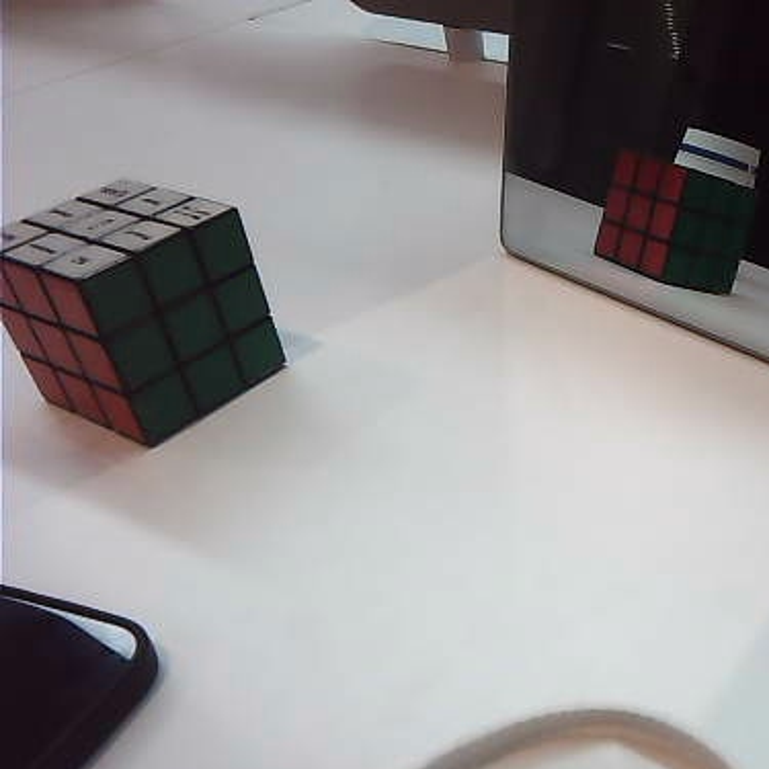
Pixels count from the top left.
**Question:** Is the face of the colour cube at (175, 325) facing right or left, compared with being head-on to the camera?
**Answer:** right

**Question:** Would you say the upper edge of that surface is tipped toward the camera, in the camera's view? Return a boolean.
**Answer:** true

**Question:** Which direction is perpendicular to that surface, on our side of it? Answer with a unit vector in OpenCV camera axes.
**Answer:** [0.70, 0.24, -0.67]

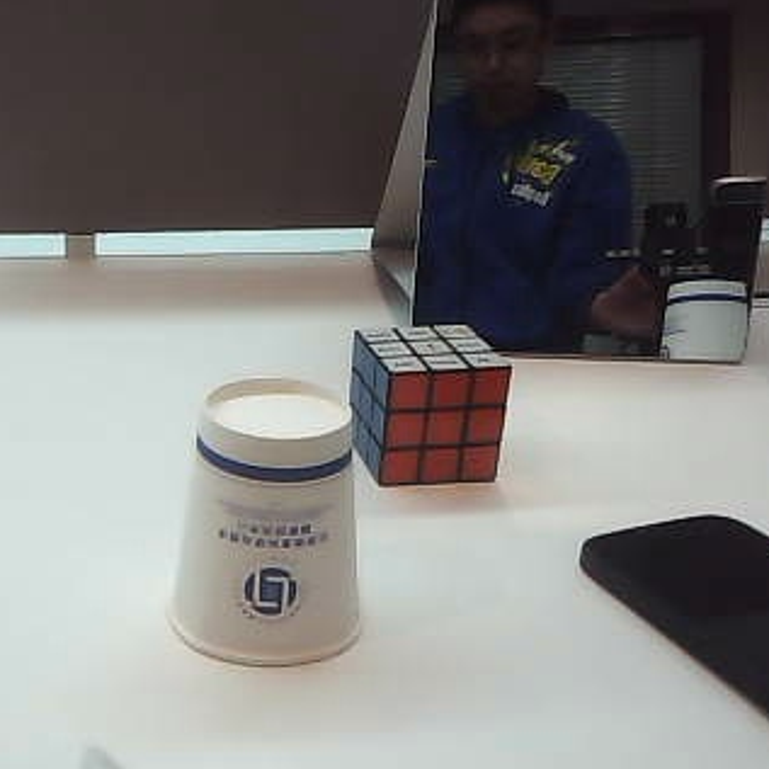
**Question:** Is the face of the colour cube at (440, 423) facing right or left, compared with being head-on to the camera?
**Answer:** right

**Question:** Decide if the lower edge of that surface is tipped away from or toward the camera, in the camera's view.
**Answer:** away

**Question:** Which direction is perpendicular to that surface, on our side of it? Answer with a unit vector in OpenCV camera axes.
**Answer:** [0.30, 0.38, -0.87]

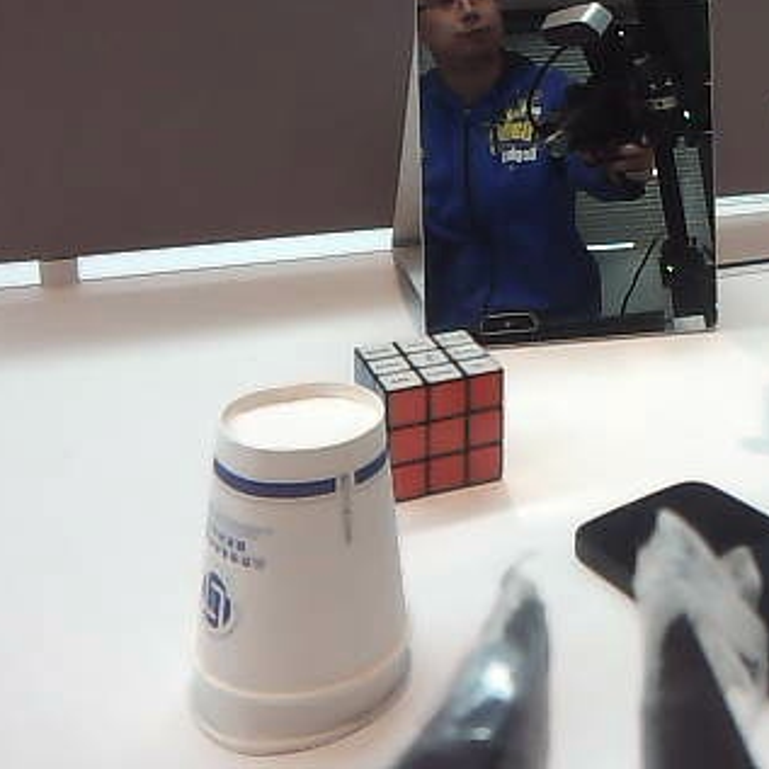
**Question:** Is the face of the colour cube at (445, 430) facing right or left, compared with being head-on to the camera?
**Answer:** right

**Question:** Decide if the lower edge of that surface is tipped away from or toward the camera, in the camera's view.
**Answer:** away

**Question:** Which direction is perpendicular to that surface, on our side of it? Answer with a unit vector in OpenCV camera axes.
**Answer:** [0.29, 0.36, -0.89]

